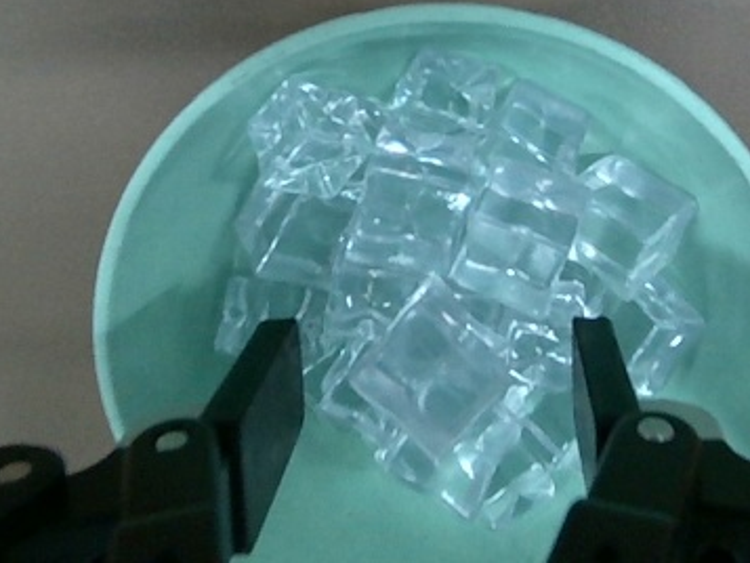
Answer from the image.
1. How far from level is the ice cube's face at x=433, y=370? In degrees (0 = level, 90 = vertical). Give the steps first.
Normal (right, down, forward): (-0.07, 0.33, -0.94)
Up: (-0.13, 0.43, -0.89)
Result: 7 deg
